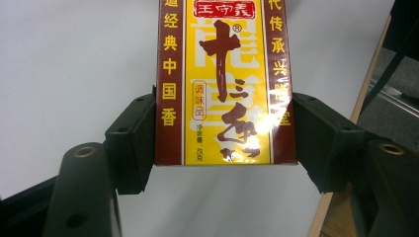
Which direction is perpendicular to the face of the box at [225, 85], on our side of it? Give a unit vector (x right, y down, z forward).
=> (0.05, -0.16, -0.99)
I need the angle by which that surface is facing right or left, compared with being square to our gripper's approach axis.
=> 3 degrees right
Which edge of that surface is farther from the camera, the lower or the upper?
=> Upper
